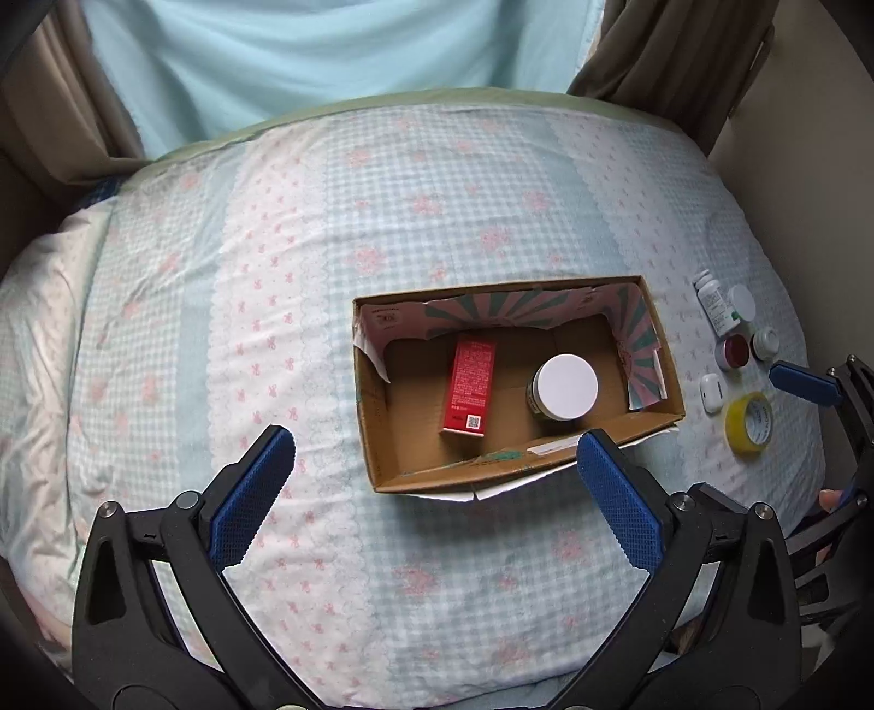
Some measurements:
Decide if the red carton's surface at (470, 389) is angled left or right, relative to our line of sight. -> Right.
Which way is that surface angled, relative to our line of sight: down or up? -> Up.
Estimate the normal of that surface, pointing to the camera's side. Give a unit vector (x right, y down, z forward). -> [0.10, -0.28, -0.95]
